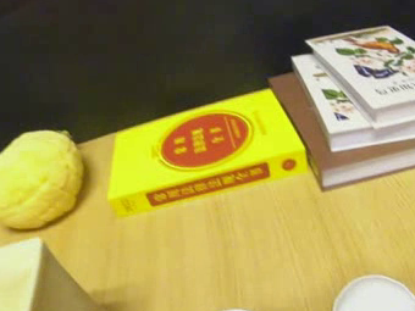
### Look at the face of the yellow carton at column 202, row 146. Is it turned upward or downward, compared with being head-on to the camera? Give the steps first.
Normal (right, down, forward): [-0.28, -0.78, -0.57]
Result: Up

